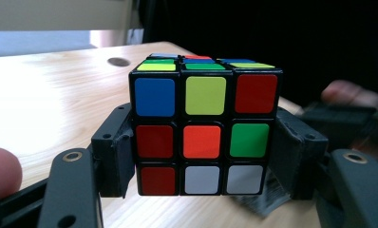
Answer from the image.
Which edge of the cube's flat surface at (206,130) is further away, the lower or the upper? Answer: The lower edge
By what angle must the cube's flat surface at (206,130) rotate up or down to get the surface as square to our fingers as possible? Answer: Turn it 1 deg up
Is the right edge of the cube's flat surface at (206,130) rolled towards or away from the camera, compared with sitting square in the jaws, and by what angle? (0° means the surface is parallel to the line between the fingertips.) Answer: 2 deg towards the camera
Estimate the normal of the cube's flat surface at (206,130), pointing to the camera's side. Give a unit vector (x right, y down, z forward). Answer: x=0.03, y=0.32, z=-0.95
